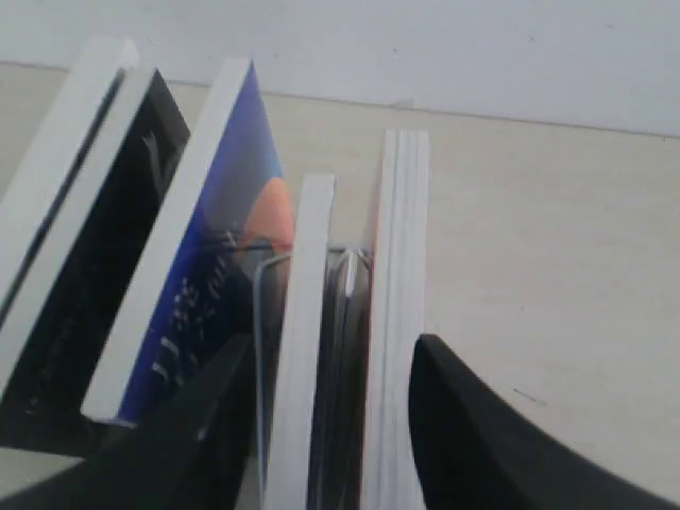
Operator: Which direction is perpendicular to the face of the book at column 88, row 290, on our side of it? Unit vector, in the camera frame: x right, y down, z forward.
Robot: x=0.98, y=0.15, z=-0.15
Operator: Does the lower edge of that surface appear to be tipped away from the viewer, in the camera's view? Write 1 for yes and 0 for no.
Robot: 1
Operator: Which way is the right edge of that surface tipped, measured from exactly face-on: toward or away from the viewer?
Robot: Away.
